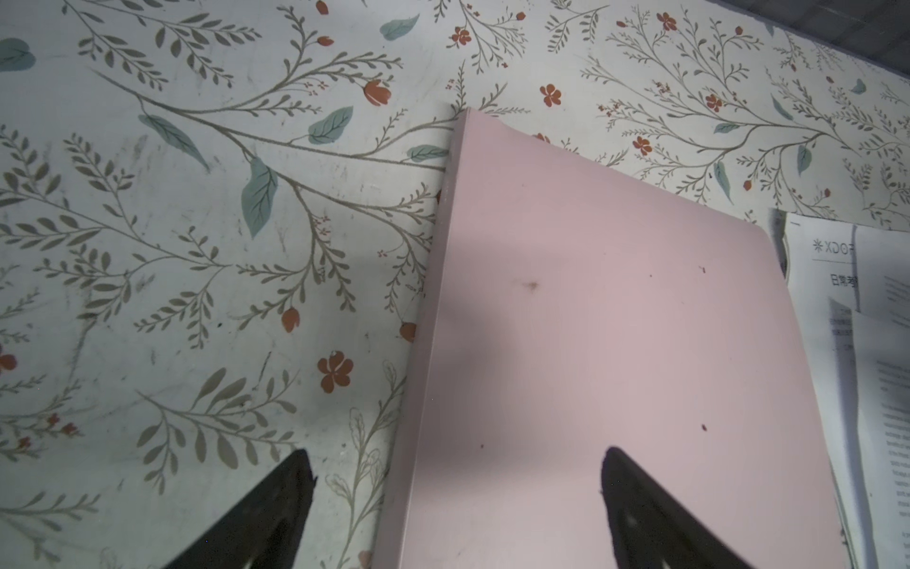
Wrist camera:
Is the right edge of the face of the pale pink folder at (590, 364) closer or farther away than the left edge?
Farther away
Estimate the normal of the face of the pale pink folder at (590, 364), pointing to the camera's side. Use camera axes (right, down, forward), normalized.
x=0.24, y=-0.24, z=-0.94
